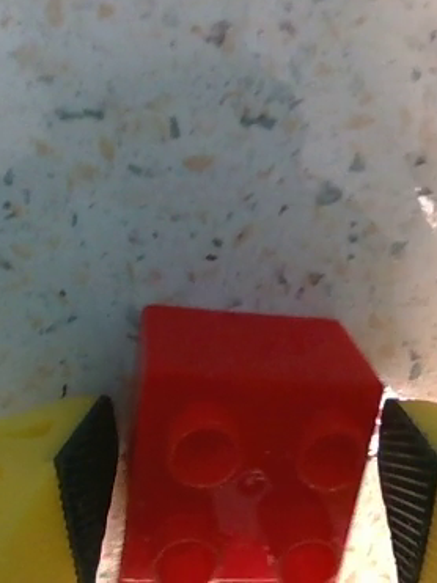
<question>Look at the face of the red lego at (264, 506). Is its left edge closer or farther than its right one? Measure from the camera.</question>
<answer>closer</answer>
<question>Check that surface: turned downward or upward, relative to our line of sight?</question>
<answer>downward</answer>
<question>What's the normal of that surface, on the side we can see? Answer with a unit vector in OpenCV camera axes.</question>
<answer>x=0.08, y=0.44, z=-0.89</answer>
